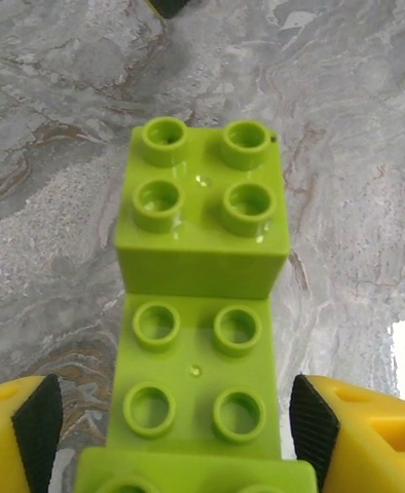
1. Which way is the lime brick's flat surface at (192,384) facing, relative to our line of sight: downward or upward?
upward
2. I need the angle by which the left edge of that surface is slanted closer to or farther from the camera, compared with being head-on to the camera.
closer to the camera by 1 degree
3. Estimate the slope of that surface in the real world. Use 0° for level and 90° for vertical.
1 degree
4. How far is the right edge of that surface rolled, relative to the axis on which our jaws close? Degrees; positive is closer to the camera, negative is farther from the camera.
1
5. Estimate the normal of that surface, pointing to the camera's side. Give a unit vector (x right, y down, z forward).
[0.04, -0.54, -0.84]
